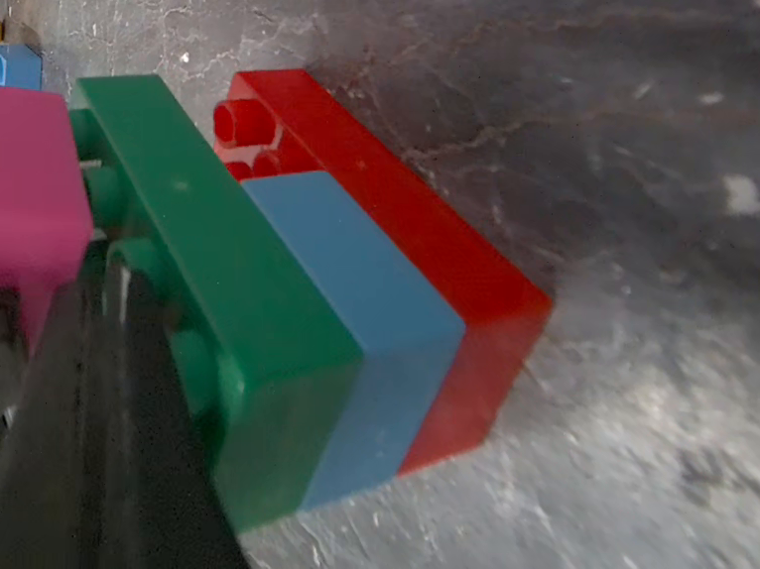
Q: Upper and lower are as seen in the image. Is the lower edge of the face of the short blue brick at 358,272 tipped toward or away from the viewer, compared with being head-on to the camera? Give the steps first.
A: Normal (right, down, forward): (0.39, -0.70, -0.59)
Result: Toward
